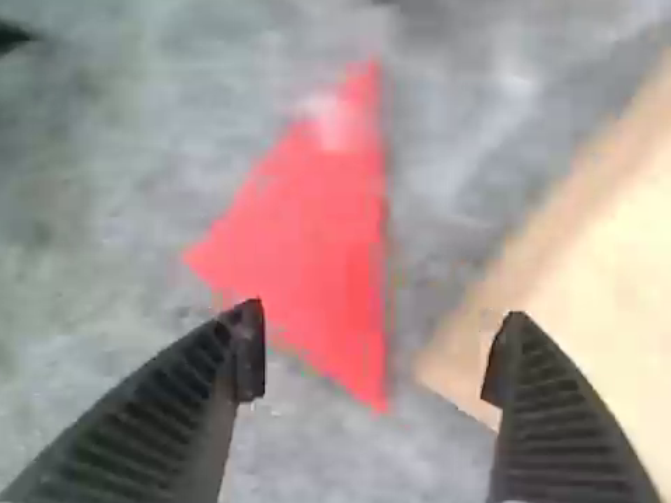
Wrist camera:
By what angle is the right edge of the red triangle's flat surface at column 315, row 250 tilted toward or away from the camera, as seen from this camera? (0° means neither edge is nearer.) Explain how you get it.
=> Normal (right, down, forward): [0.06, 0.26, -0.96]
Result: 2 degrees away
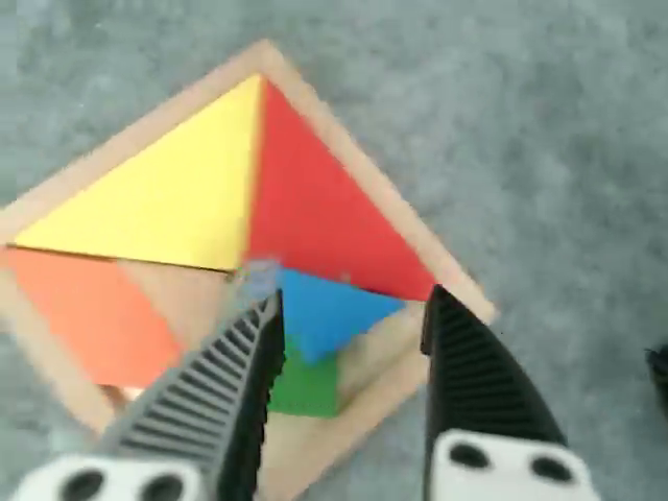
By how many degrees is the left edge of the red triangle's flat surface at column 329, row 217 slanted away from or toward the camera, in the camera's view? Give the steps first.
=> Normal (right, down, forward): [0.12, -0.17, -0.98]
Result: 7 degrees toward
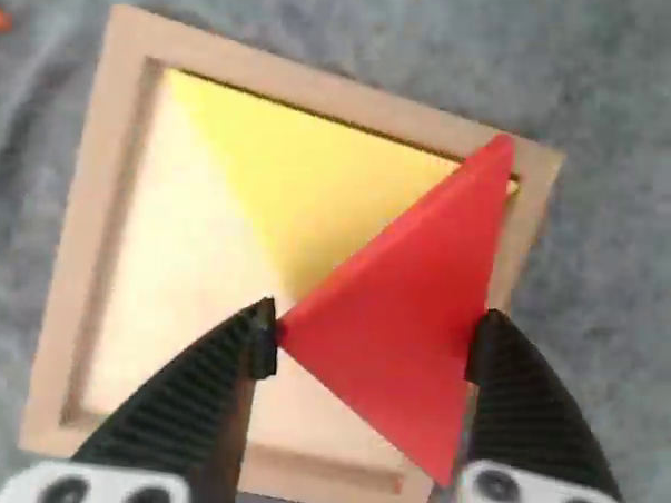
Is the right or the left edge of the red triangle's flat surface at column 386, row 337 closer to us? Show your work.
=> Normal (right, down, forward): [0.11, 0.35, -0.93]
Result: left
